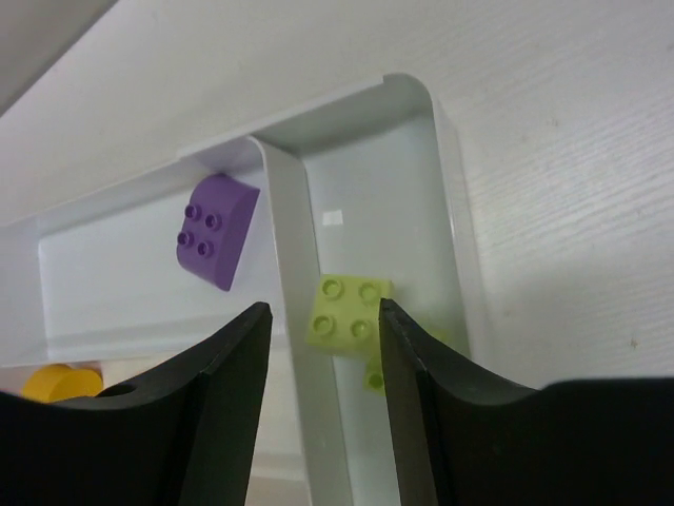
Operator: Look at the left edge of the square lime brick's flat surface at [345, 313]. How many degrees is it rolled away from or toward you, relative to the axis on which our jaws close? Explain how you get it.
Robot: Normal (right, down, forward): (-0.32, -0.20, -0.93)
Line between the fingertips: (1.00, -0.01, -0.01)
Result: 18 degrees away.
